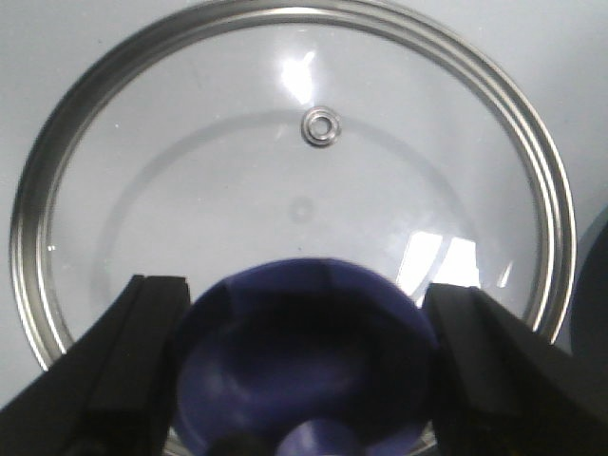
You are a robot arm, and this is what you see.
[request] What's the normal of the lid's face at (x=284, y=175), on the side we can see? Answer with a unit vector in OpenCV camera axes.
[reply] [0.03, 0.30, -0.95]
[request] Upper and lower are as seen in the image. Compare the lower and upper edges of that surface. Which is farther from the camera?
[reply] the lower edge
